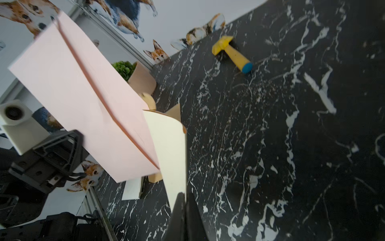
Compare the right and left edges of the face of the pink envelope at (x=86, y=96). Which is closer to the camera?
right
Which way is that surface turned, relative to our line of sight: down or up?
down
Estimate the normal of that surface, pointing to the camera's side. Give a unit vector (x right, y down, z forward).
x=-0.11, y=0.45, z=-0.88
